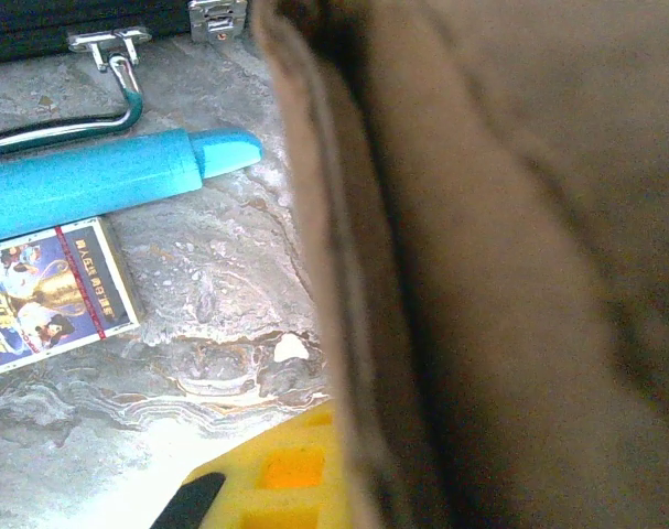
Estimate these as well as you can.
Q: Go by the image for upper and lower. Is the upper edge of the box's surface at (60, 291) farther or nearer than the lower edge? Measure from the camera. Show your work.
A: Normal (right, down, forward): (0.26, 0.09, -0.96)
Result: Nearer
